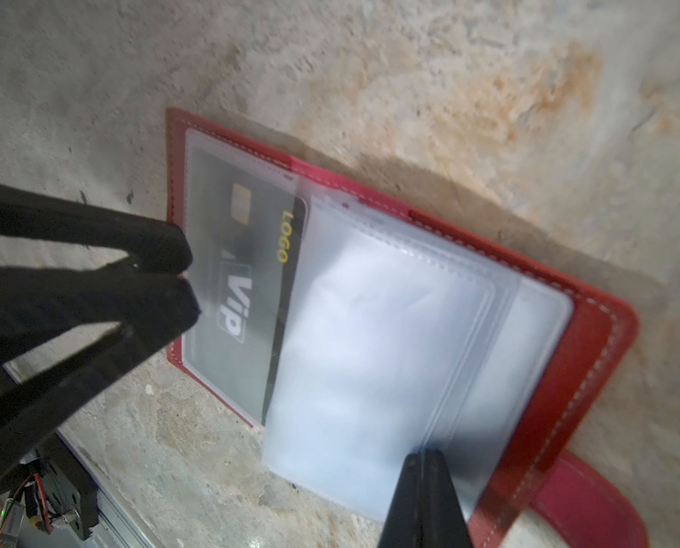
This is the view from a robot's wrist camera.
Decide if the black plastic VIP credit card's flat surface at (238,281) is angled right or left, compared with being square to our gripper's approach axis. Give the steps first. Normal (right, down, forward): x=-0.64, y=0.15, z=-0.76
Fingers: x=0.23, y=-0.39, z=0.89
Result: left
